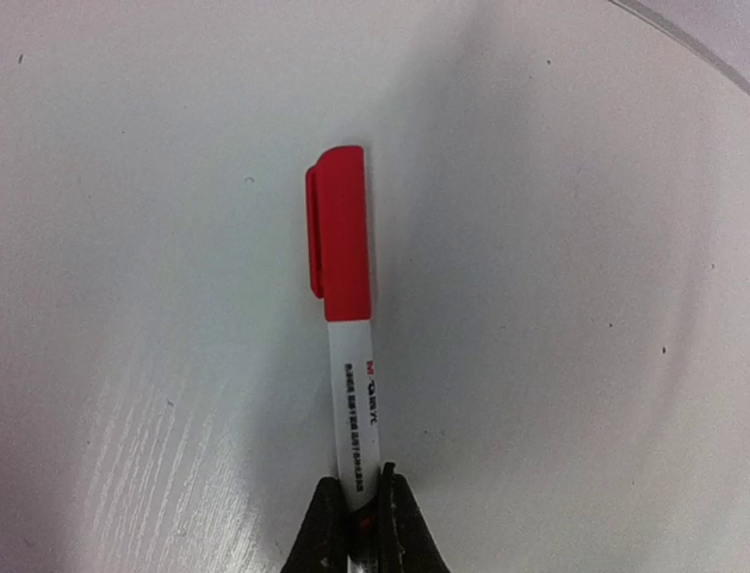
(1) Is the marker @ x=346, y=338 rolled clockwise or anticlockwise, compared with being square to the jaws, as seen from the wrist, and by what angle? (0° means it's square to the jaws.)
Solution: anticlockwise by 8 deg
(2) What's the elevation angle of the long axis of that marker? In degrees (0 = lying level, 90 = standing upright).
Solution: 3 deg
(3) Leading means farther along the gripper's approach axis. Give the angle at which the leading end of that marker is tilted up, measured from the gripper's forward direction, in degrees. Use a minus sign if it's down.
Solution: 54
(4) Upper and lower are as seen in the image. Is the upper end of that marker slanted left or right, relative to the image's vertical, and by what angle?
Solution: left by 6 deg
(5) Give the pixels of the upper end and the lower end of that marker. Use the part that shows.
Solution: x=326, y=148 and x=369, y=529
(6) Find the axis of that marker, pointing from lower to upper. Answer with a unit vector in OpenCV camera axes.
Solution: (-0.12, -0.98, 0.15)
